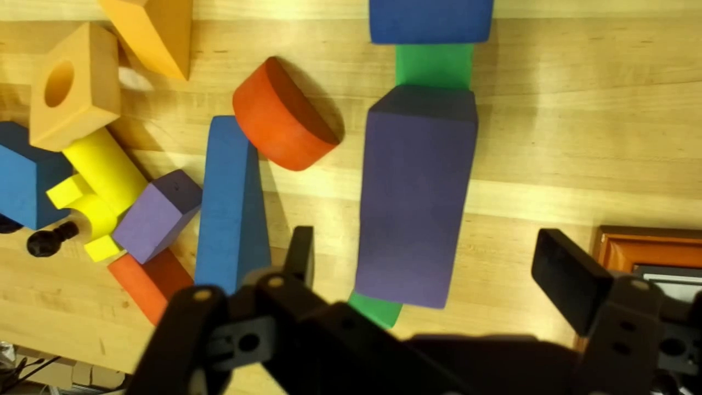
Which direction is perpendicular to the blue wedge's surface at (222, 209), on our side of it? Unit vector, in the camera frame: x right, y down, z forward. x=-0.24, y=-0.06, z=-0.97
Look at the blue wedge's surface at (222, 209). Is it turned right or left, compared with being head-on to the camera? Left.
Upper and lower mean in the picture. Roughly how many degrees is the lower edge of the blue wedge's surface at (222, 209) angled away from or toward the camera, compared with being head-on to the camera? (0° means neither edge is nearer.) Toward the camera by 2°.
